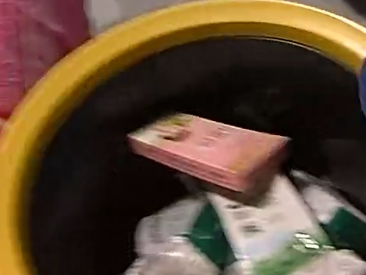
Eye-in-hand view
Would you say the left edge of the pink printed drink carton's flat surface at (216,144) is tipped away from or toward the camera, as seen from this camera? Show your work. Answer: Normal (right, down, forward): [-0.17, -0.73, -0.67]
Result: away
